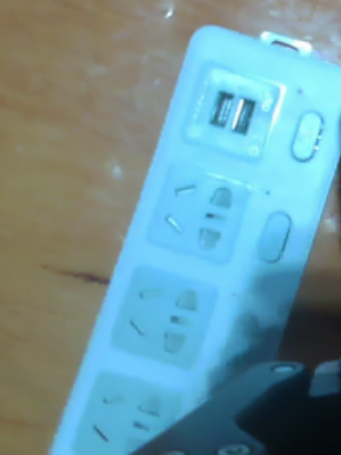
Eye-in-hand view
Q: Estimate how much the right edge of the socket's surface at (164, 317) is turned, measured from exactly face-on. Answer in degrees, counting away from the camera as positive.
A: -11
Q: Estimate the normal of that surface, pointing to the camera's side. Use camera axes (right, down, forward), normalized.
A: [-0.18, 0.04, -0.98]
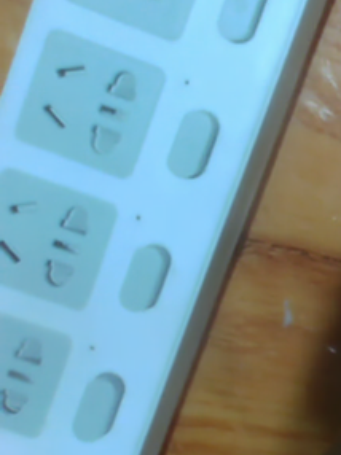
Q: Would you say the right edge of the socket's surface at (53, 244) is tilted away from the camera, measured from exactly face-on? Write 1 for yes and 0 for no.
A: 0
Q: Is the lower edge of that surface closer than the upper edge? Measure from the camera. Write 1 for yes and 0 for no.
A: 0
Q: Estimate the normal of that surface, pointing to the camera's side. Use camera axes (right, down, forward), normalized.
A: [-0.34, 0.16, -0.93]
